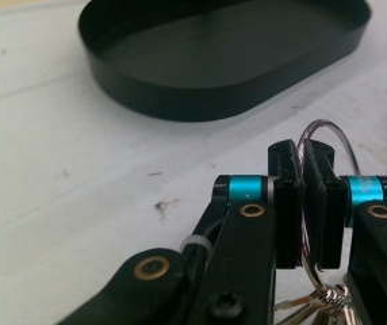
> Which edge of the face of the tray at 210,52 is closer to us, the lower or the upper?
the lower edge
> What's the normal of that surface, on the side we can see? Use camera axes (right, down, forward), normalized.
(0.00, -0.59, -0.81)
